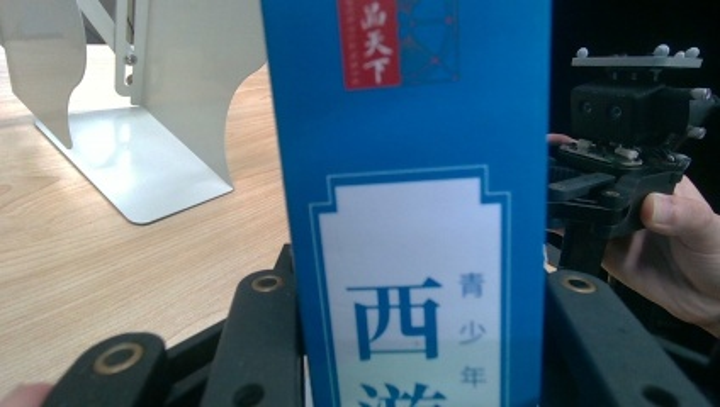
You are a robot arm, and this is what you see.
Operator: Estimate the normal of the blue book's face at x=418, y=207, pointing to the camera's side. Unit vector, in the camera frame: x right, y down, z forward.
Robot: (-0.09, 0.31, -0.95)
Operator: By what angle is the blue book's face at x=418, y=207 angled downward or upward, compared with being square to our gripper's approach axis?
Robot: 0 degrees
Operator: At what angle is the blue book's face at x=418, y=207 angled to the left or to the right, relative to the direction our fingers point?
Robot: 5 degrees left
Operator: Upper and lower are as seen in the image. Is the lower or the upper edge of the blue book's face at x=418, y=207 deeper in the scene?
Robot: Lower
